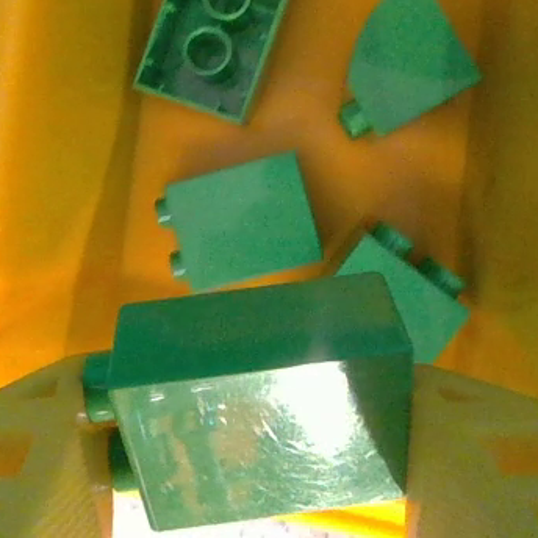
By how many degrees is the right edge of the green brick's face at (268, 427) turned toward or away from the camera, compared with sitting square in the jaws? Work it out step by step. Normal (right, down, forward): x=0.06, y=0.49, z=-0.87
Line between the fingertips: x=1.00, y=-0.01, z=0.02
Result: 2 degrees away from the camera
